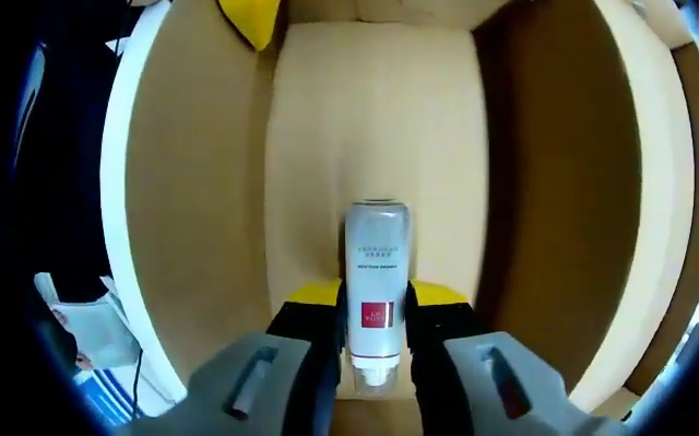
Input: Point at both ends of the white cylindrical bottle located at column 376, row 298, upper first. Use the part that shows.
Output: column 376, row 200 and column 374, row 393
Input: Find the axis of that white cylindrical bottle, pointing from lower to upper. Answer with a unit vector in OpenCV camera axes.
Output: (-0.01, -0.99, -0.13)
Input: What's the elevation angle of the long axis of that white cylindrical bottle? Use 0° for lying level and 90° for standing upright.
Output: 2 degrees
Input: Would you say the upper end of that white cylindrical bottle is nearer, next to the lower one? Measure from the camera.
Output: yes
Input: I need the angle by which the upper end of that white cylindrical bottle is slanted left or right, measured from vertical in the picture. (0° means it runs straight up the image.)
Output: 0 degrees
